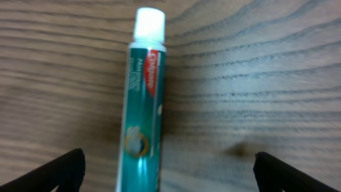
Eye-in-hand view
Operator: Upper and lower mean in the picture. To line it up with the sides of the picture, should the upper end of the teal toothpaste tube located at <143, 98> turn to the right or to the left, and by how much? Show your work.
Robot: Ends: upper <150, 8>; lower <136, 191>
Result: turn it 4 deg left
